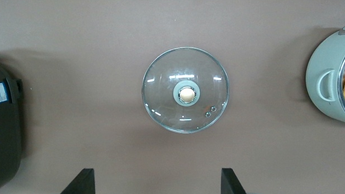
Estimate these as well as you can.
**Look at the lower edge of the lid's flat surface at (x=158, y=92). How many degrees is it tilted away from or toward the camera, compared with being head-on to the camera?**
away from the camera by 9°

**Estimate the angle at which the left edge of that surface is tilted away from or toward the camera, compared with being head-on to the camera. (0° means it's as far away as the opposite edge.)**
away from the camera by 4°

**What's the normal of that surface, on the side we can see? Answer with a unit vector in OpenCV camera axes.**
(0.00, 0.18, -0.98)

